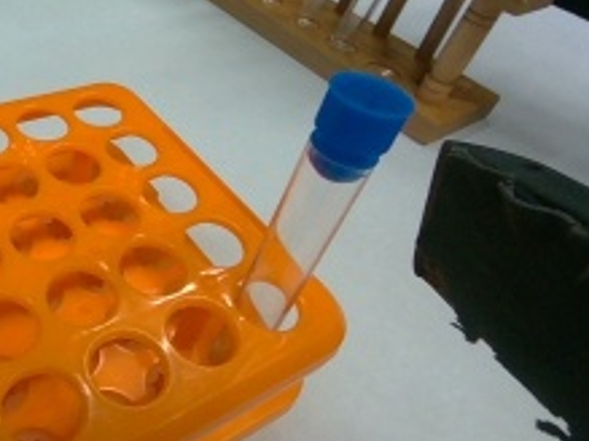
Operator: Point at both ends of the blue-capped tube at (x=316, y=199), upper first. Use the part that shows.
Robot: (x=379, y=77) and (x=254, y=317)
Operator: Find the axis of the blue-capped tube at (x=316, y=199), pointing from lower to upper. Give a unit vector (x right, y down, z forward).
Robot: [0.34, -0.69, -0.64]
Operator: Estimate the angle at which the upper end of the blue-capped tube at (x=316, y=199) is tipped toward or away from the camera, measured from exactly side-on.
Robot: 40° toward the camera
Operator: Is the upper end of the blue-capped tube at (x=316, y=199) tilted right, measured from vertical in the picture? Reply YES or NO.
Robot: YES
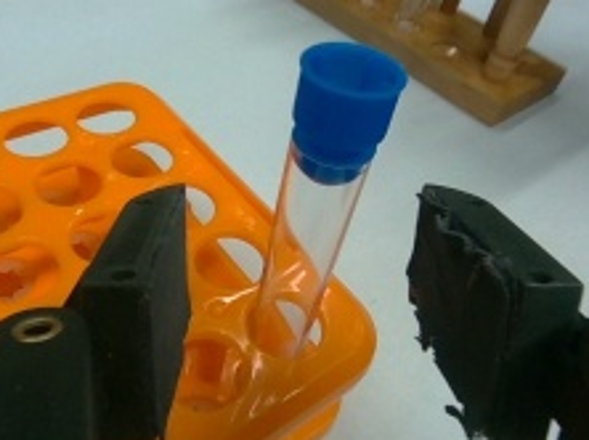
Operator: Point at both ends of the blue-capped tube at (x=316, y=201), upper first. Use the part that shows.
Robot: (x=360, y=45) and (x=273, y=353)
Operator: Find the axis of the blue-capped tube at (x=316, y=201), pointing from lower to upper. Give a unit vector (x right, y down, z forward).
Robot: [0.17, -0.69, -0.70]
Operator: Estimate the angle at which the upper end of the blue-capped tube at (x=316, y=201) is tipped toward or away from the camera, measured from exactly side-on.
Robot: 46° toward the camera
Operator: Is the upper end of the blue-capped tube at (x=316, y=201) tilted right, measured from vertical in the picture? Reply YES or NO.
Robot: YES
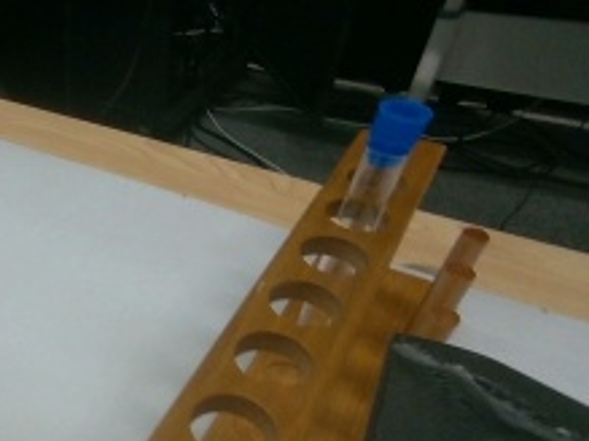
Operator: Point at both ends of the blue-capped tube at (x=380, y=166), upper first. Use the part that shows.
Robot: (x=410, y=99) and (x=353, y=228)
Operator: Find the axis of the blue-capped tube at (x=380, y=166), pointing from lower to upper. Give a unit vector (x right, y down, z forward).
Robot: [0.23, -0.80, -0.56]
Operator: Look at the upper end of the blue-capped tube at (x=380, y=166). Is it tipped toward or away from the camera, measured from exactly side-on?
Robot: toward the camera
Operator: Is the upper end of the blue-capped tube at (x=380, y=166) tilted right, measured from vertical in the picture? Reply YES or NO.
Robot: YES
